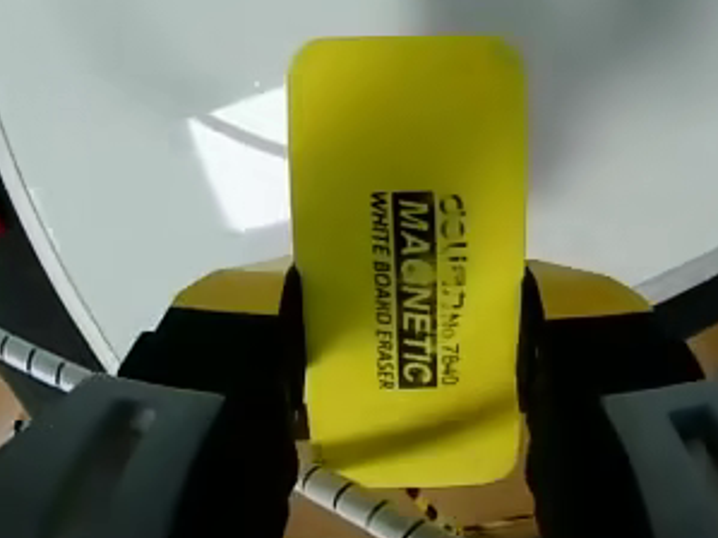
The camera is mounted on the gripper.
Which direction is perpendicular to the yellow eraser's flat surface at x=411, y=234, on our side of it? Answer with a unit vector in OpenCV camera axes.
x=-0.10, y=0.26, z=-0.96
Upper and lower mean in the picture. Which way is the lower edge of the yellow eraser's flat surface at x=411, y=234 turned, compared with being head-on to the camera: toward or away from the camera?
away
